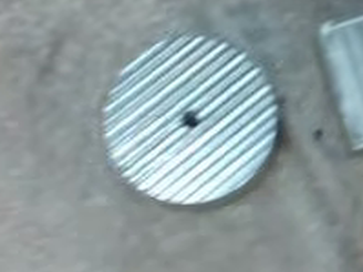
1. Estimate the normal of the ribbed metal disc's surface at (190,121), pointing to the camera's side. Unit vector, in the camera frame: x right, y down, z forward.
[-0.11, -0.15, -0.98]
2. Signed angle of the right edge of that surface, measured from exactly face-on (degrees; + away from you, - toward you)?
-6
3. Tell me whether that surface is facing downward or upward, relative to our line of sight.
Upward
